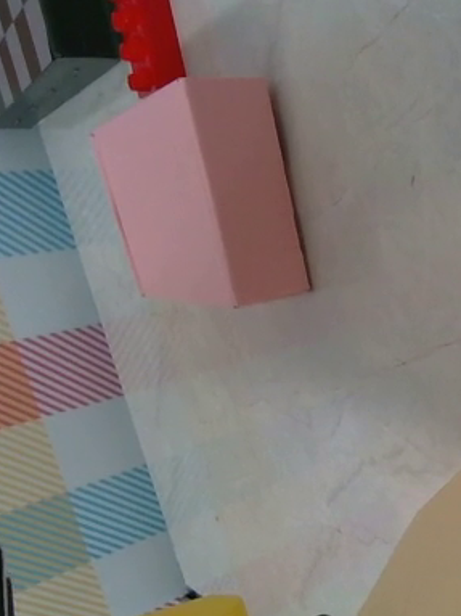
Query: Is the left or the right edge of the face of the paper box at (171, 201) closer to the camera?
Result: The right edge.
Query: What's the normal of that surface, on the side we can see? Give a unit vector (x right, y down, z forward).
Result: (-0.89, 0.26, -0.38)
